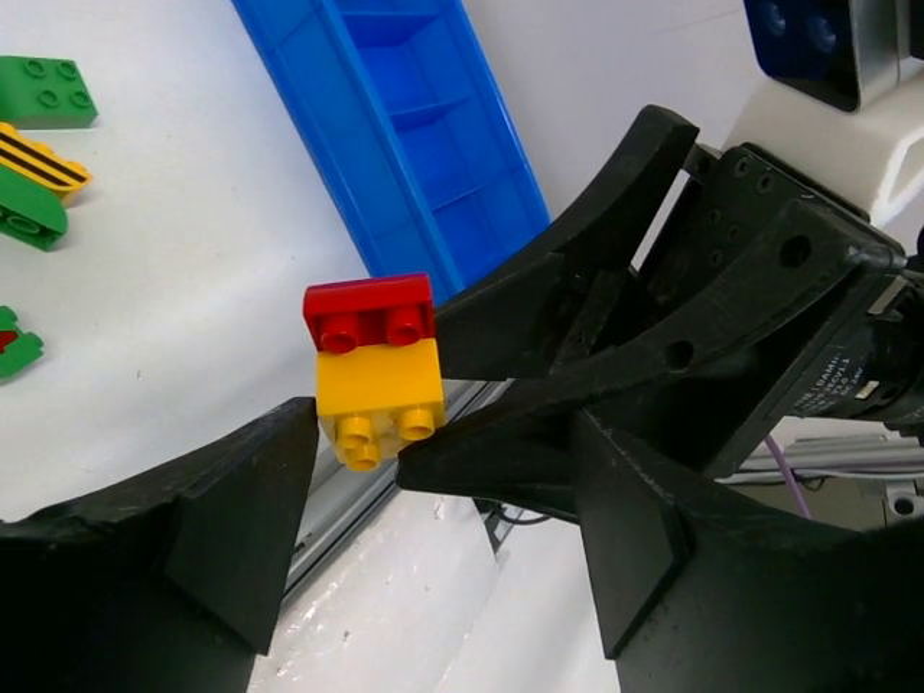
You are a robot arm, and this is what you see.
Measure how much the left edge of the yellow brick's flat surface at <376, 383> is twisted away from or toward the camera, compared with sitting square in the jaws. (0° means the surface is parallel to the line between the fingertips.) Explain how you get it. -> Normal (right, down, forward): (0.06, -0.40, -0.92)
Line between the fingertips: (1.00, 0.01, -0.01)
Result: 3° toward the camera
